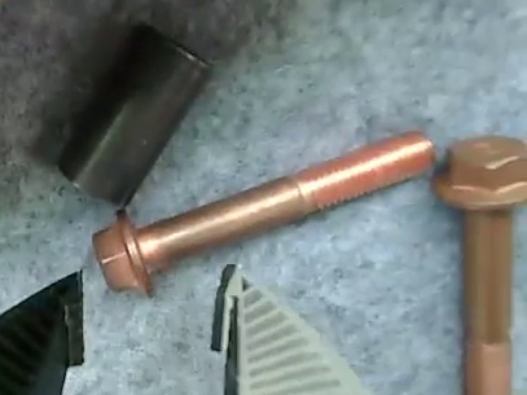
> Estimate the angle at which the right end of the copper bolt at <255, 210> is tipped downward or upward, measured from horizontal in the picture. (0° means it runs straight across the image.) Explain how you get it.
Ends: right <432, 144>; left <100, 268>
Result: up by 21 deg
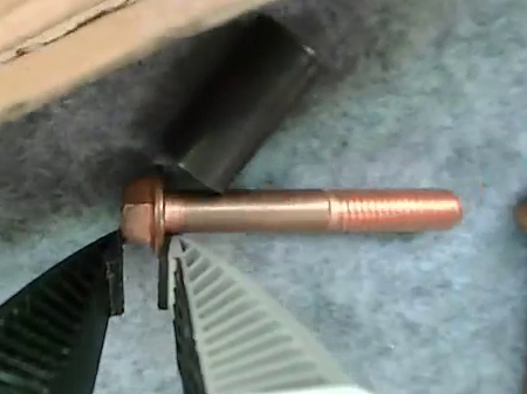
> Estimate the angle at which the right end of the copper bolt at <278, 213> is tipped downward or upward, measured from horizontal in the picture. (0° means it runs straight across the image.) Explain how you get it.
Ends: right <462, 207>; left <121, 217>
Result: up by 2 deg
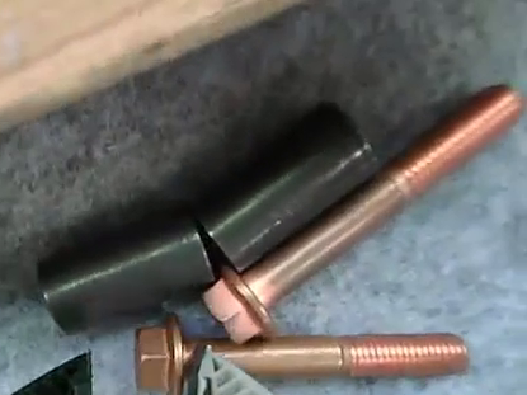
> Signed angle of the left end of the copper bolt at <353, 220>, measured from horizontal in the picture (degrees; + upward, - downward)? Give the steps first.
Ends: left <218, 322>; right <519, 95>
Result: -37
